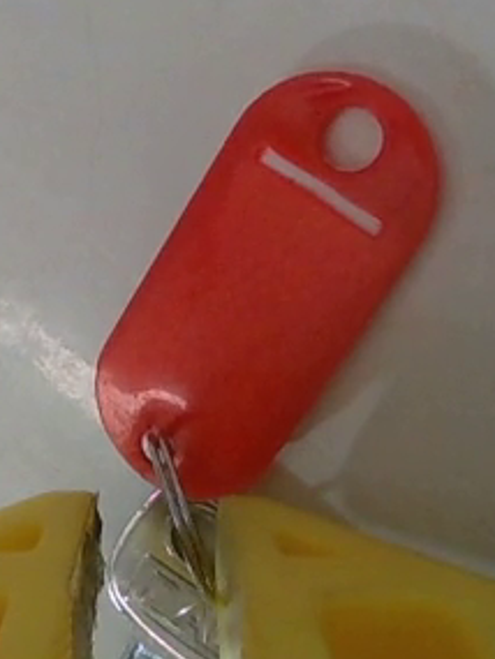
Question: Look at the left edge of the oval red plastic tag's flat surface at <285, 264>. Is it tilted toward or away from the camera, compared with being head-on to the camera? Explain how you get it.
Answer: Normal (right, down, forward): (-0.30, 0.10, -0.95)
Result: Away from the camera

